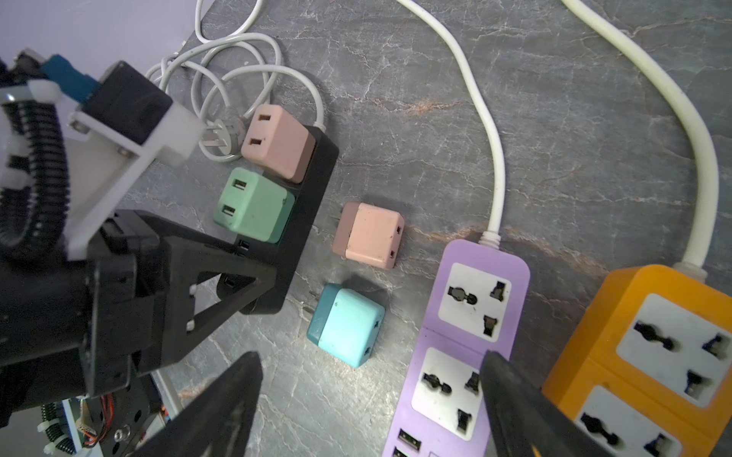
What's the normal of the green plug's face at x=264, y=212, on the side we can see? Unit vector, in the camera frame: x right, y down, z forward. x=0.79, y=0.30, z=-0.54
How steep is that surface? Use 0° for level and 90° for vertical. 82 degrees.
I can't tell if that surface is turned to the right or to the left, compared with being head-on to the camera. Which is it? Right.
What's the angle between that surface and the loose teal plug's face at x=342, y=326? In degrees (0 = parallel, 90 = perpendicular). 79 degrees.
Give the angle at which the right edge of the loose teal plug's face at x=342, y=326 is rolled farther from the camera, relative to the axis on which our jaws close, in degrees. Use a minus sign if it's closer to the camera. -18
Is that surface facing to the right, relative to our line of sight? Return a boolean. False
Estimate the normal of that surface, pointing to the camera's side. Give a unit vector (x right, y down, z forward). x=-0.32, y=-0.23, z=-0.92
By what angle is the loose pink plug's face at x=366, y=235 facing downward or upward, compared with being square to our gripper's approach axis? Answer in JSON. {"direction": "up", "degrees": 42}
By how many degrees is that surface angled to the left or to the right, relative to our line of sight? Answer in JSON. {"direction": "left", "degrees": 19}
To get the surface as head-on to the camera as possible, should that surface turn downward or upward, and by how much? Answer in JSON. {"turn": "down", "degrees": 12}
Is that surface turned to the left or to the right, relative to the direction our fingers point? Left.
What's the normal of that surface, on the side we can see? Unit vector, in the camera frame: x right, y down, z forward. x=-0.33, y=-0.22, z=-0.92
